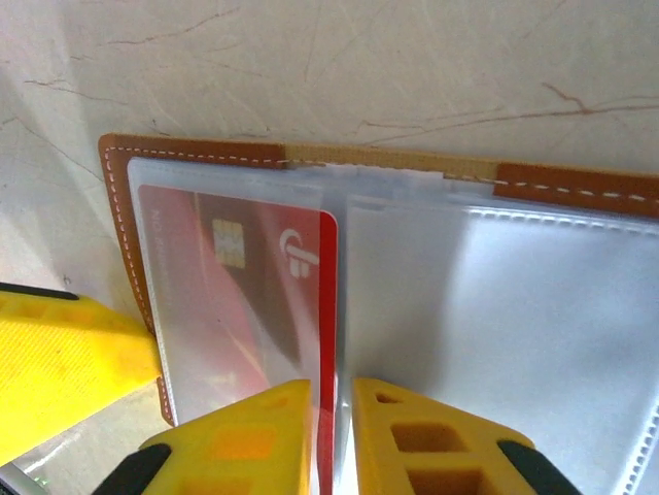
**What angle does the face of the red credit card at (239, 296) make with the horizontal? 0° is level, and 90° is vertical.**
0°

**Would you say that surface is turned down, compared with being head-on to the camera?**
yes

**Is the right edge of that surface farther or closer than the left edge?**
closer

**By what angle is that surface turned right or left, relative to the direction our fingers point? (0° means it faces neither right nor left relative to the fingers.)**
left by 28°

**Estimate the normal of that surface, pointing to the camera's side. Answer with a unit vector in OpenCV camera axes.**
[-0.46, 0.31, -0.83]

